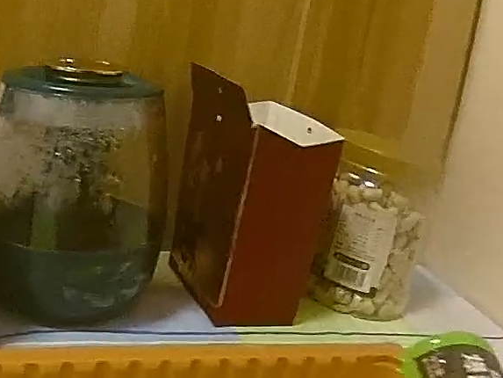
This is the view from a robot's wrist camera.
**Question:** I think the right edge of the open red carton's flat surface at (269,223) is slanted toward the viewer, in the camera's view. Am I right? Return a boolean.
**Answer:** False

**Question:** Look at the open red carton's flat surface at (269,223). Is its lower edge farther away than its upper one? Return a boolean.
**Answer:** True

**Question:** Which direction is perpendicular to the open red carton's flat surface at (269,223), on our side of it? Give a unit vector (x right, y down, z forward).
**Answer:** (0.38, 0.32, -0.87)

